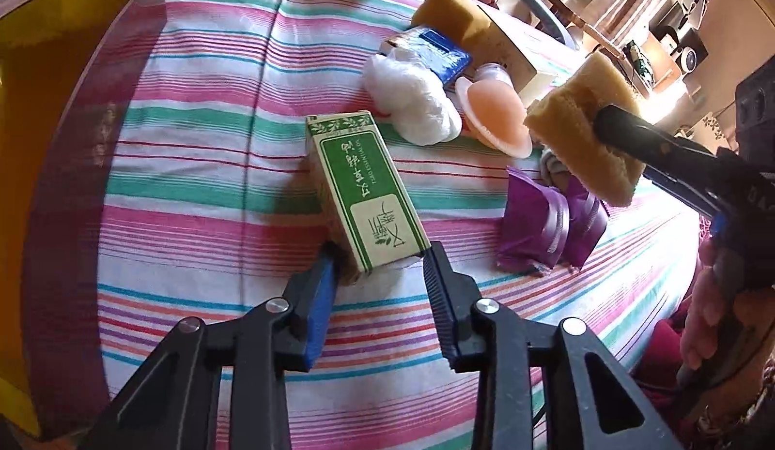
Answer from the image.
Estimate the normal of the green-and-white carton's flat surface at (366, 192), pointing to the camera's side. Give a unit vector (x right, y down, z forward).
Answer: x=0.23, y=-0.32, z=-0.92
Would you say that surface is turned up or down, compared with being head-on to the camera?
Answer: Up
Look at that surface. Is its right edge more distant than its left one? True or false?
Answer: True
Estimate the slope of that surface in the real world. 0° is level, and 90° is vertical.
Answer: 9°
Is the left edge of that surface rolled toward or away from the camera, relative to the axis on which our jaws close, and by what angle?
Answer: 11° toward
